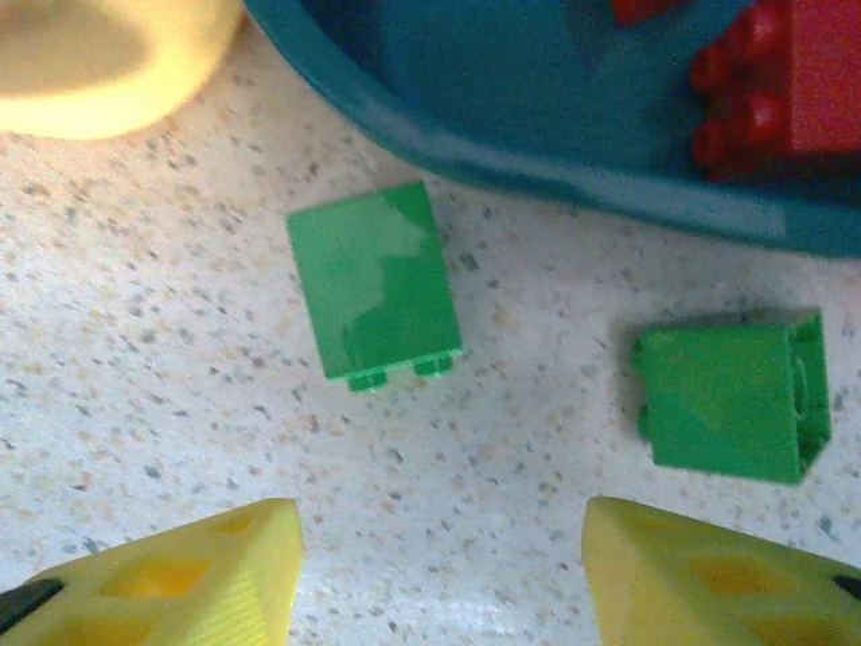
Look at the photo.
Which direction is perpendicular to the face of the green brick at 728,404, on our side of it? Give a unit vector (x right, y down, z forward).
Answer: (-0.75, 0.13, -0.65)
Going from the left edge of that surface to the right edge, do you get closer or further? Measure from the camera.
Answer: Closer.
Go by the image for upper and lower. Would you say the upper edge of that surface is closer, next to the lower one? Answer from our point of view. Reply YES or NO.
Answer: YES
